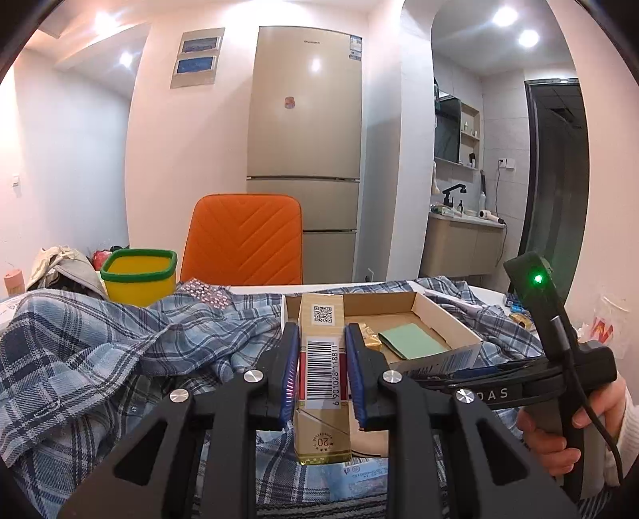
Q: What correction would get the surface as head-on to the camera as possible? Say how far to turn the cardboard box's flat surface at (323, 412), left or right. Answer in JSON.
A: {"turn": "left", "degrees": 9}
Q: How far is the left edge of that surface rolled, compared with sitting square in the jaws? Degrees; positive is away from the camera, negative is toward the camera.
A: -7
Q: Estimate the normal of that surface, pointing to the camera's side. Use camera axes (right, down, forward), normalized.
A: x=0.14, y=-0.64, z=-0.76
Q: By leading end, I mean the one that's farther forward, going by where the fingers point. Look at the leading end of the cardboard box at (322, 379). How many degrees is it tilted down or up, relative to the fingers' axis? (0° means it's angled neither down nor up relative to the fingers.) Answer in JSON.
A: {"direction": "up", "degrees": 34}
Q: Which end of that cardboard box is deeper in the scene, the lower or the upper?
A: upper
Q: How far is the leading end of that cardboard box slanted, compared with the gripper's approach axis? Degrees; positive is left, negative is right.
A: 0
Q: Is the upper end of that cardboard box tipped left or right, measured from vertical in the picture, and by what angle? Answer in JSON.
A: {"direction": "left", "degrees": 1}
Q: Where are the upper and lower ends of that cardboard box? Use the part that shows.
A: (320, 293) and (323, 464)
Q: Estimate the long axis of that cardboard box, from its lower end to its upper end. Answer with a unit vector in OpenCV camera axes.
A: x=-0.01, y=-0.74, z=0.67
